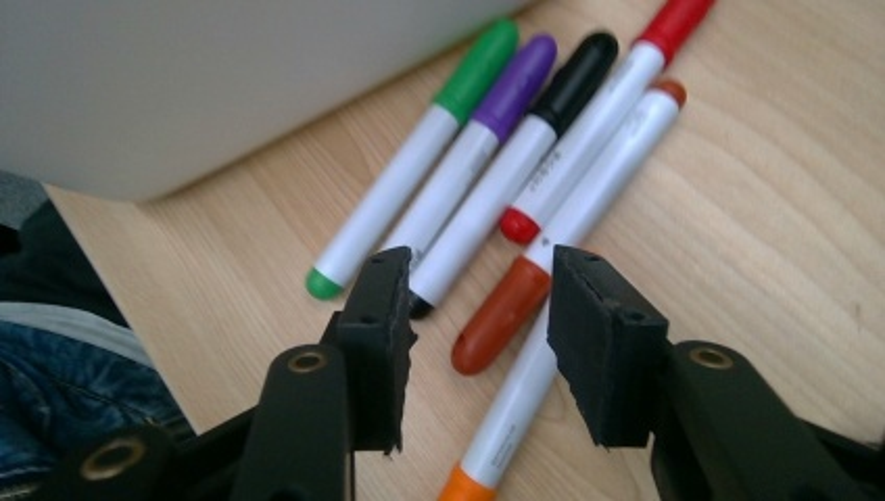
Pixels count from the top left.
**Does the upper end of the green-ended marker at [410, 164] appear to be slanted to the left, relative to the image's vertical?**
No.

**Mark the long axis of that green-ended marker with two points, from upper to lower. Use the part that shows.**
[513, 23] and [314, 296]

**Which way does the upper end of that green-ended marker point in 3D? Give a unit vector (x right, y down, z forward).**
x=0.58, y=-0.81, z=0.04

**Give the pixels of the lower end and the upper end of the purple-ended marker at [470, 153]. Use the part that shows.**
[396, 257] and [552, 38]

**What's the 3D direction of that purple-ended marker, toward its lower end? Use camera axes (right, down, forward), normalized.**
x=-0.57, y=0.82, z=-0.04

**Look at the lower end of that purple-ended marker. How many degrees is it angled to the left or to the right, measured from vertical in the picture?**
To the left by 35 degrees.

